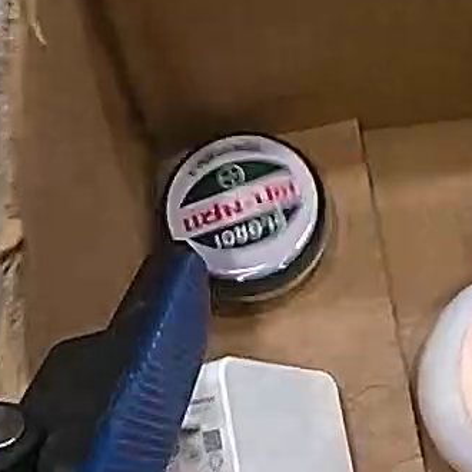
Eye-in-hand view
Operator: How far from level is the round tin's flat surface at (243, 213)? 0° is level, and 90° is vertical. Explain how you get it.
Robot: Normal (right, down, forward): (-0.14, -0.28, -0.95)
Up: (-0.09, -0.35, -0.93)
Result: 5 deg
